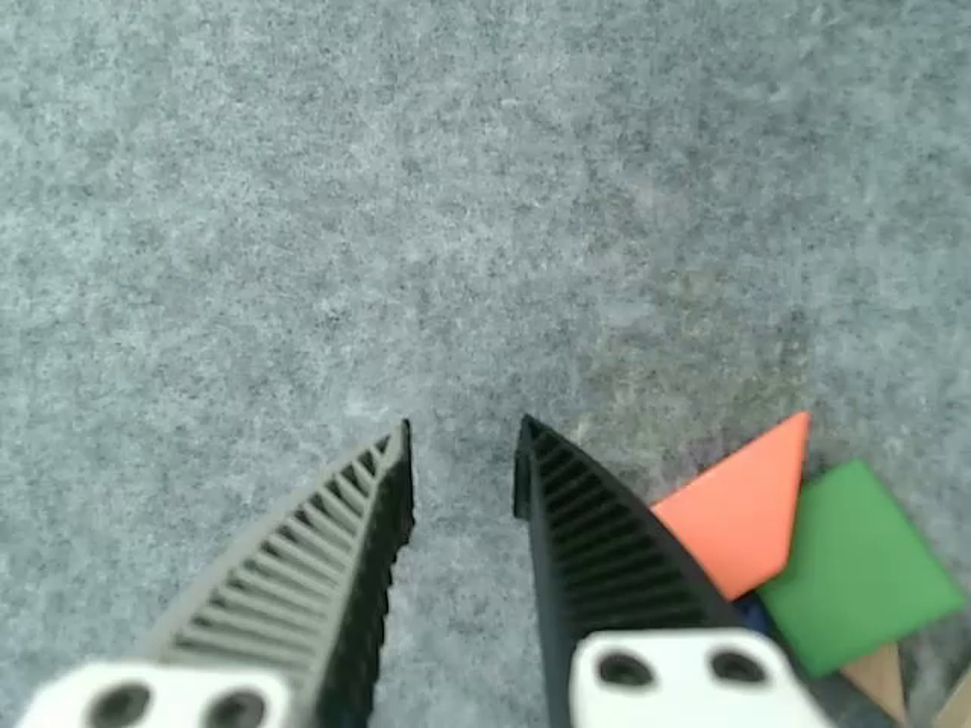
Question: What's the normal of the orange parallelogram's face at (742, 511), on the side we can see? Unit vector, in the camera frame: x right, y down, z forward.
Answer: (-0.41, -0.30, -0.86)

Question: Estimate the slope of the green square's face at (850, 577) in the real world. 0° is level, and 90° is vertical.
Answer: 22 degrees.

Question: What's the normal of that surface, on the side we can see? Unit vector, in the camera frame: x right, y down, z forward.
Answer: (-0.32, -0.30, -0.90)

